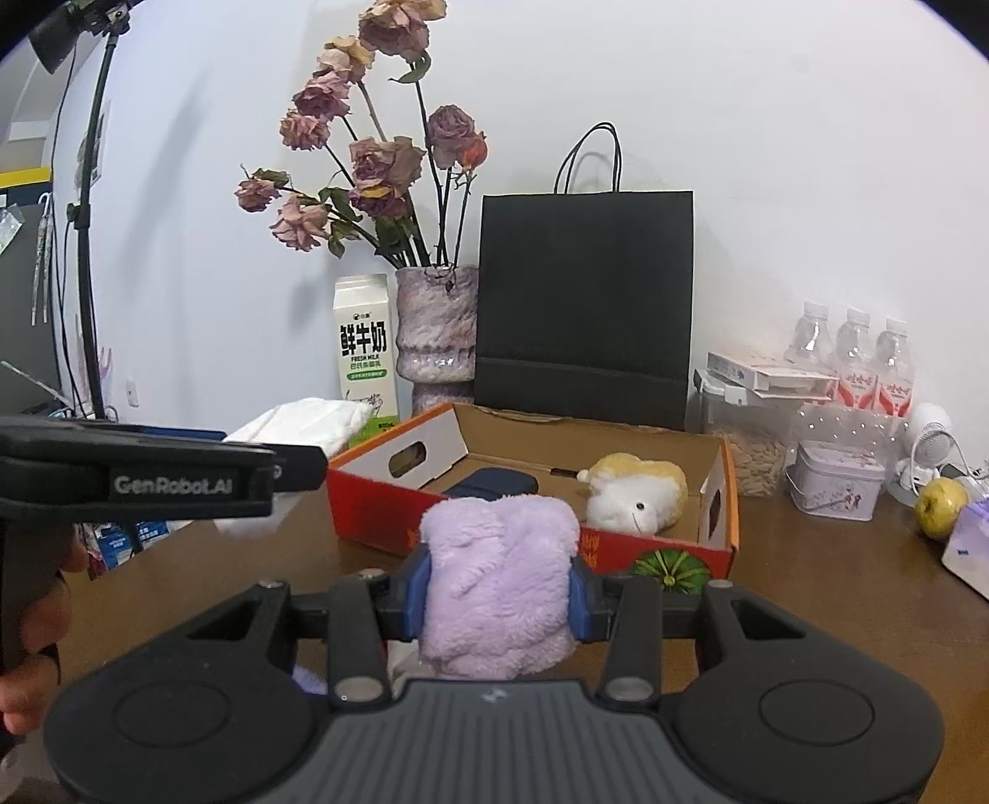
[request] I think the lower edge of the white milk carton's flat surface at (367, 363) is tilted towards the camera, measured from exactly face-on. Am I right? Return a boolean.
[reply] false
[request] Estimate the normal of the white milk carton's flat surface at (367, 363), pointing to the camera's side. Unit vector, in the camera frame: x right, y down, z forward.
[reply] [0.21, 0.24, -0.95]
